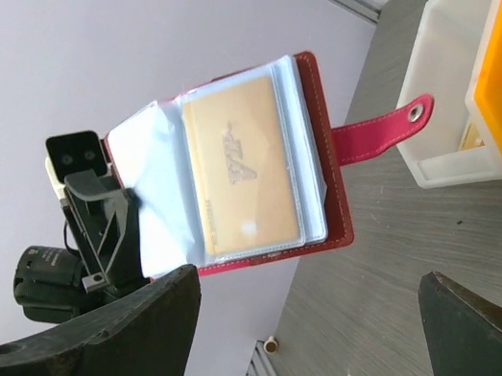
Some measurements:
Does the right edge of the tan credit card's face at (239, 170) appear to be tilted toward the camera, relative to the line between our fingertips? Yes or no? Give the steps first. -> Normal (right, down, forward): (-0.54, -0.09, -0.84)
Line between the fingertips: (0.99, 0.00, -0.16)
Result: Yes
